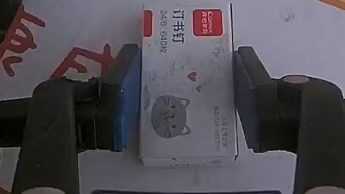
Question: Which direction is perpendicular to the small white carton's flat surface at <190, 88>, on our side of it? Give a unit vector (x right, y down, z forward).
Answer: x=-0.04, y=-0.21, z=-0.98

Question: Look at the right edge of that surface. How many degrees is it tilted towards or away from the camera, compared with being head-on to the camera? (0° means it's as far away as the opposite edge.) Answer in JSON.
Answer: {"direction": "none", "degrees": 0}

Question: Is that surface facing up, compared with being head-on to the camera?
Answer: Yes.

